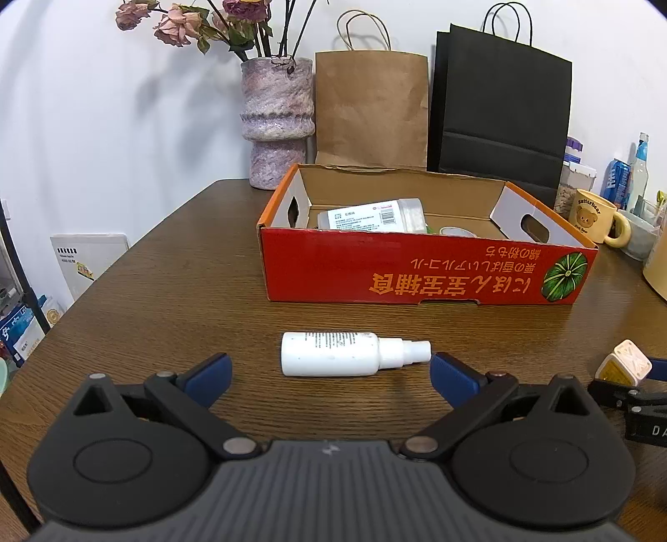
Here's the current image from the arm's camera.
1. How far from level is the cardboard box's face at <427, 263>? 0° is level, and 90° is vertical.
86 degrees
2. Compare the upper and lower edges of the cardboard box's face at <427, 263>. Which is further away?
Lower
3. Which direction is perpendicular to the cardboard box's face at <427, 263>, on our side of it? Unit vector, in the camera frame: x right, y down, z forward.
x=-0.01, y=0.58, z=-0.82
